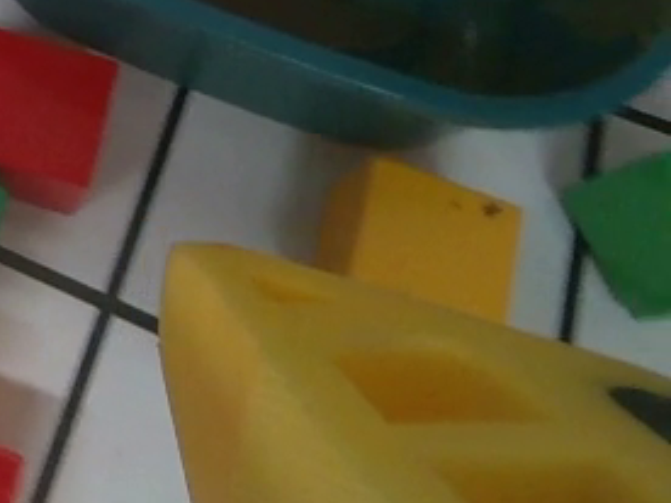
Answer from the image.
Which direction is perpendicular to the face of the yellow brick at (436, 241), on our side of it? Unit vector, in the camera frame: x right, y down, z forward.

[0.33, -0.19, -0.93]

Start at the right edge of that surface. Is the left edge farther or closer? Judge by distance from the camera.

Closer

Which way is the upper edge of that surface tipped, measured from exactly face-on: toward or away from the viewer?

Away

